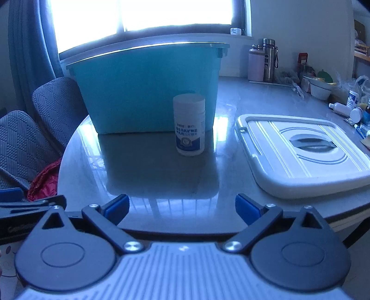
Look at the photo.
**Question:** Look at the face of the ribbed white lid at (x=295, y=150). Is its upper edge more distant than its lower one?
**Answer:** yes

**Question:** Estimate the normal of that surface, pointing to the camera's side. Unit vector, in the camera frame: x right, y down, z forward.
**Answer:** [-0.04, -0.82, -0.58]

